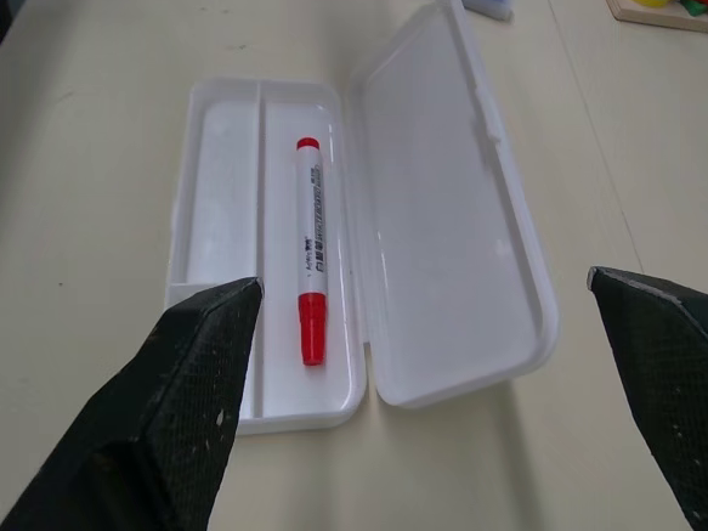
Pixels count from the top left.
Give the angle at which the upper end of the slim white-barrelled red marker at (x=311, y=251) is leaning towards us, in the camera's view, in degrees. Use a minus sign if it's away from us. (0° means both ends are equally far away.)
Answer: -34
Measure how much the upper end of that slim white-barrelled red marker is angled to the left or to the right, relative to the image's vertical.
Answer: To the left by 1°.
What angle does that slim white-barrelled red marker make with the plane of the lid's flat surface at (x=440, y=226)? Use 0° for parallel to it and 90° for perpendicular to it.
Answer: 1°.
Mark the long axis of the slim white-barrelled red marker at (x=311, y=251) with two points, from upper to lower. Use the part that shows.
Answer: (x=309, y=137) and (x=314, y=365)
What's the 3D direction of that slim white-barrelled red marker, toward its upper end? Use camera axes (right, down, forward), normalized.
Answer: [-0.07, -0.87, 0.49]
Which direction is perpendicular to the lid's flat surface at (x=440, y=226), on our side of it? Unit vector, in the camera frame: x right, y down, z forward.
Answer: [-0.82, -0.21, -0.53]
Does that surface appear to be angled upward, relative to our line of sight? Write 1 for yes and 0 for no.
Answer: 1
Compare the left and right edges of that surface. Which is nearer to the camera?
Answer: The right edge.
